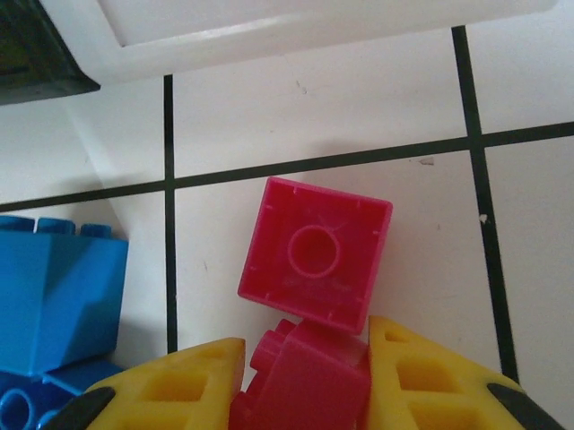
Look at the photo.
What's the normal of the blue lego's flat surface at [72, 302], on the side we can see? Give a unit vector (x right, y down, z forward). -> [0.96, 0.03, -0.29]
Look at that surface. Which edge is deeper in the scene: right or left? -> the right edge
